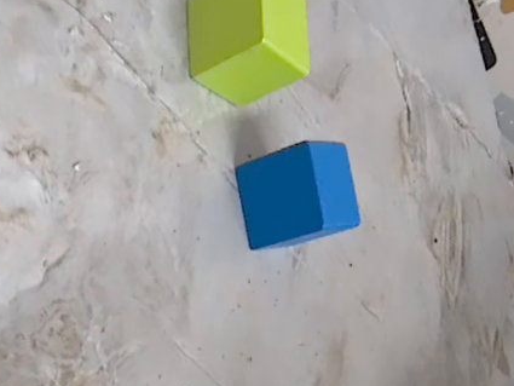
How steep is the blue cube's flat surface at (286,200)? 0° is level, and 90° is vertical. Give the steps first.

Normal (right, down, forward): (-0.48, 0.03, -0.88)
Up: (0.83, -0.26, -0.49)
Result: 89°.

